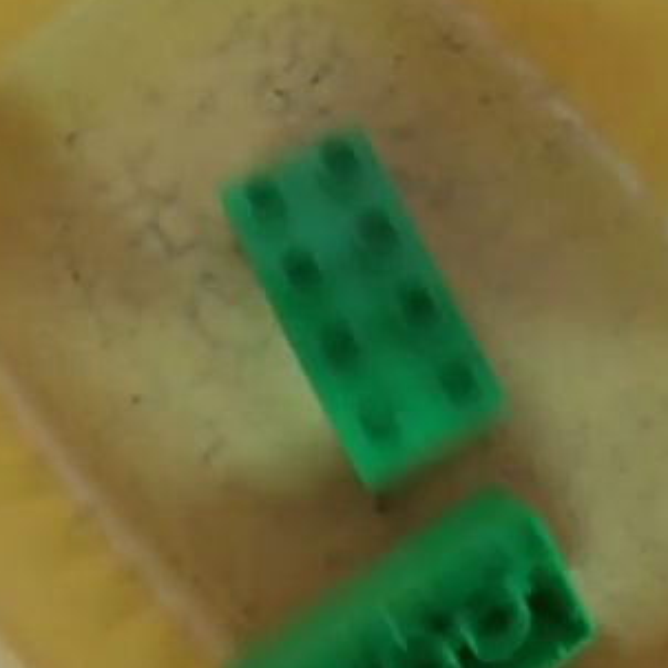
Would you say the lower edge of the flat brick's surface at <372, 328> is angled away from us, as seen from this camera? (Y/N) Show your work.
Normal (right, down, forward): [-0.05, -0.16, -0.99]
Result: N
